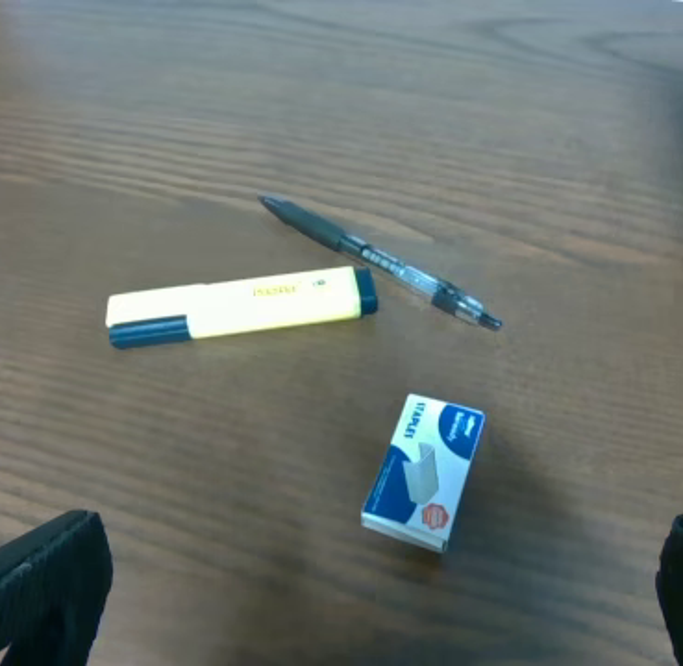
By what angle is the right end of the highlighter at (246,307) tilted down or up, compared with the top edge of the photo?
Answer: Up by 7 deg.
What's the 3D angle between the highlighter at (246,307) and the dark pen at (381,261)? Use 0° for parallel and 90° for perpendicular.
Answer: 48 deg.
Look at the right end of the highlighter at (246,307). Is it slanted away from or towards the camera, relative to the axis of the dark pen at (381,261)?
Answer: Away.
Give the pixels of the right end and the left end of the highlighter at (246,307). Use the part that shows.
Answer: (375,290) and (106,325)
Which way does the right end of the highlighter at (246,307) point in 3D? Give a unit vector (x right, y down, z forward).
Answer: [0.99, -0.14, 0.09]
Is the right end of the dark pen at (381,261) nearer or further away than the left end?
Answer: Nearer.
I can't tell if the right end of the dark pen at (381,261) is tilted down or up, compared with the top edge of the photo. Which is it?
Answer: Down.
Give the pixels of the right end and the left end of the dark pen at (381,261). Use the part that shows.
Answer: (501,324) and (259,196)
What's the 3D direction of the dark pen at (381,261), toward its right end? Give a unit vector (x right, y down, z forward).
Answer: [0.79, 0.47, -0.40]
